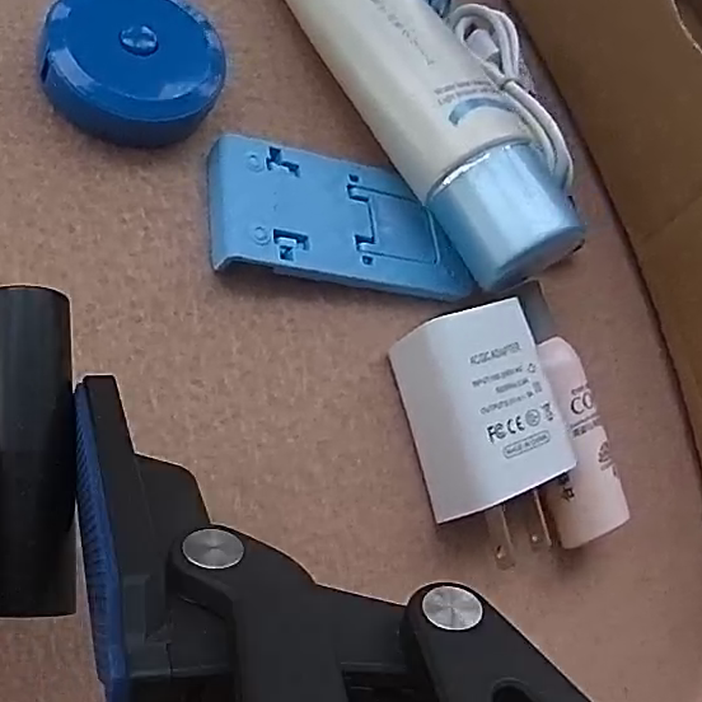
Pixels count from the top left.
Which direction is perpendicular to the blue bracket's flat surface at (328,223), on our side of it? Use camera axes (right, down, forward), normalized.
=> x=0.53, y=-0.36, z=-0.77
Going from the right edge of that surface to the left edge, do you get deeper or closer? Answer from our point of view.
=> closer
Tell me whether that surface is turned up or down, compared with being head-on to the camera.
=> up
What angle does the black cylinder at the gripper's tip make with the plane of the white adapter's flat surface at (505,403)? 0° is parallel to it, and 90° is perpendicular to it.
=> 5 degrees
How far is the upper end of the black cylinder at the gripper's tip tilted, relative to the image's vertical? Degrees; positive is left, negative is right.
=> -3
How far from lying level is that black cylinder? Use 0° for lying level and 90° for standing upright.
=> 4 degrees
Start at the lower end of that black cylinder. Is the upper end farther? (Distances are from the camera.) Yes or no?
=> yes
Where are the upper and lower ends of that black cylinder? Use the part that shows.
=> (29,287) and (12,617)
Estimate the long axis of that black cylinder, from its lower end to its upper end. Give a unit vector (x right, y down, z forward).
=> x=-0.10, y=-0.96, z=0.25
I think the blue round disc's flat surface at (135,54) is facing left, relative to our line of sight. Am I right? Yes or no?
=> no
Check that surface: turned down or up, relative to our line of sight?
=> up
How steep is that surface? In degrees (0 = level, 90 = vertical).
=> 1 degree
